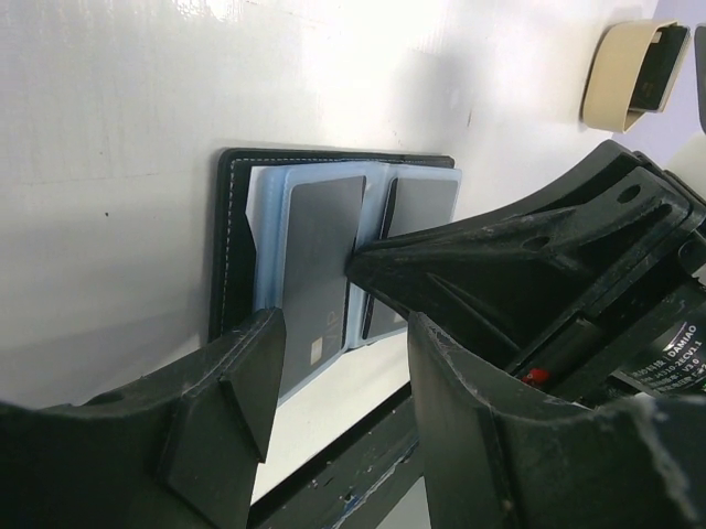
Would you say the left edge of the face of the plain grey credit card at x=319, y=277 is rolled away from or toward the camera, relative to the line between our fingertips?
Toward.
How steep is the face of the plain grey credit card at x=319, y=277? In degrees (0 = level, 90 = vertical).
3 degrees.
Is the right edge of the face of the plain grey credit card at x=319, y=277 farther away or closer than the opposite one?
Farther away.
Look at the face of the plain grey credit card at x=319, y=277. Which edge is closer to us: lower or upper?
Upper.
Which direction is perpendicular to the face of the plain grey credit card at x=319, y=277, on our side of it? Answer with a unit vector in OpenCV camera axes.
[0.80, 0.32, -0.51]
